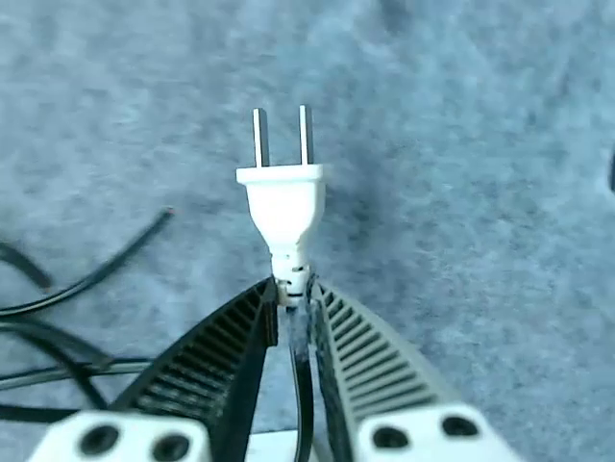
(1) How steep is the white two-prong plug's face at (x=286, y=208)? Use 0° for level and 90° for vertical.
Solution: 7 deg
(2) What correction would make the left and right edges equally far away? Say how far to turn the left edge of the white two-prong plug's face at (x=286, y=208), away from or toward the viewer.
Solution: turn it toward the viewer by 11 deg
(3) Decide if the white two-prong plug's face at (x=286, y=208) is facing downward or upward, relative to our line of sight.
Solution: downward
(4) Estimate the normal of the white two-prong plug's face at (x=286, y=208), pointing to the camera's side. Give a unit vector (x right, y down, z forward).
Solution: [-0.14, 0.40, -0.90]
